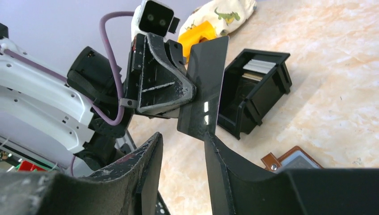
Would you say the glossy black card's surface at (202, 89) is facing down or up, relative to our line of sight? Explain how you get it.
Normal (right, down, forward): x=-0.82, y=-0.14, z=-0.56
Result: up

